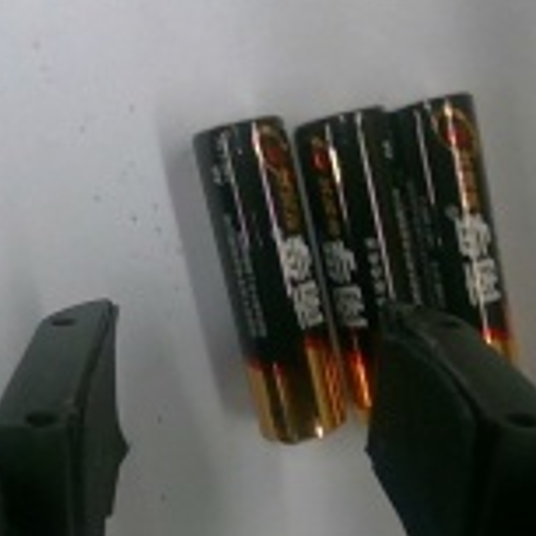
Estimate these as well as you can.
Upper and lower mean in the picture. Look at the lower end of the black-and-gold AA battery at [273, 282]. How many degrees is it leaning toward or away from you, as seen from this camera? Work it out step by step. Ends: lower [309, 438]; upper [236, 124]
Axis, upper to lower (right, down, forward): (0.23, 0.97, 0.05)
Result: 4° away
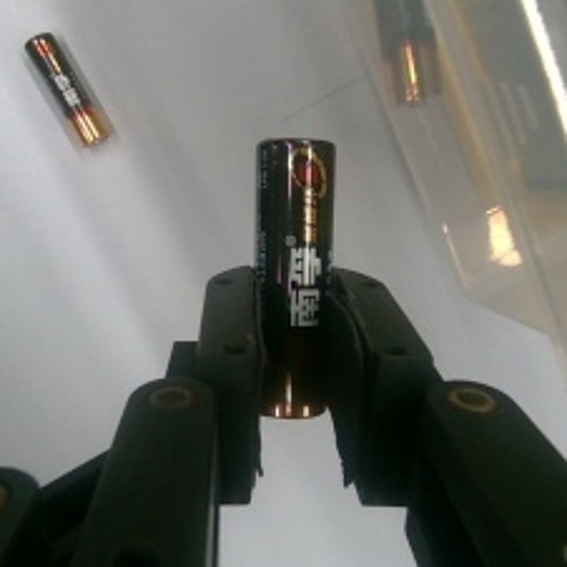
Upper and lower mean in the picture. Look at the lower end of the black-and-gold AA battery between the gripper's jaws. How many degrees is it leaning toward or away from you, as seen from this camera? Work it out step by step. Ends: lower [295, 417]; upper [295, 139]
Axis, upper to lower (right, down, forward): (0.00, 0.99, 0.11)
Result: 6° away
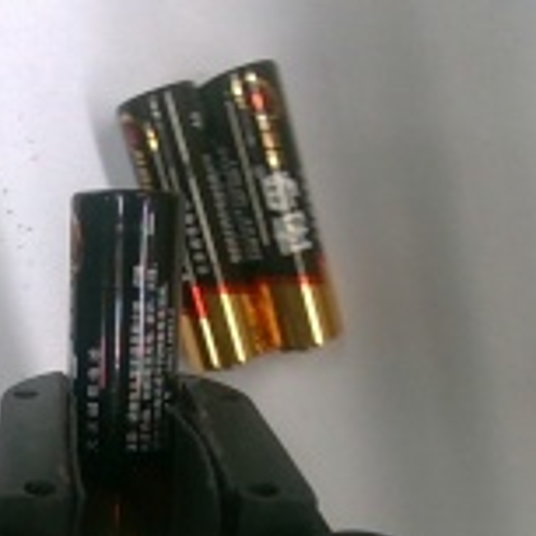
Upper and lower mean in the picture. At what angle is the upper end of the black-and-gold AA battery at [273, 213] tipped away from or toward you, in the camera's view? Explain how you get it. Ends: upper [234, 69]; lower [309, 348]
Axis, lower to upper (right, down, forward): (-0.28, -0.96, -0.10)
Result: 2° toward
